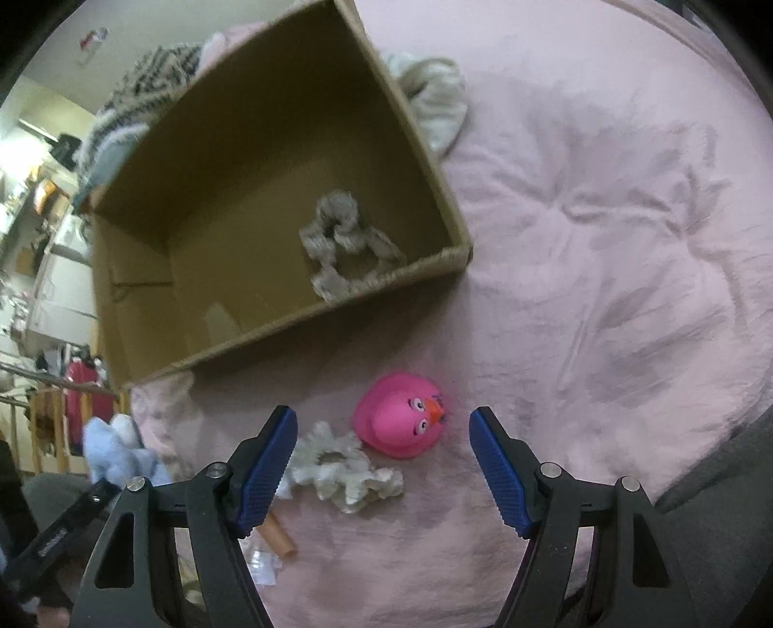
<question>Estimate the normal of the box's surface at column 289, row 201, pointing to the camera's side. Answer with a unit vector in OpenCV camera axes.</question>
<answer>(-0.27, 0.05, -0.96)</answer>
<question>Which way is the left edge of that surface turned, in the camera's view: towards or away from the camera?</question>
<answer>away</answer>
